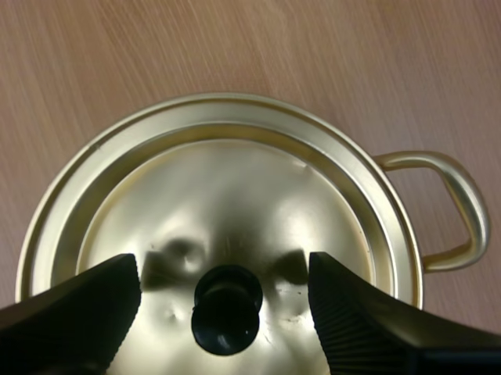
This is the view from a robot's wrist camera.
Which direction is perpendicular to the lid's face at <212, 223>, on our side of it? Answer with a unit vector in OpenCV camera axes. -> x=-0.03, y=-0.03, z=-1.00
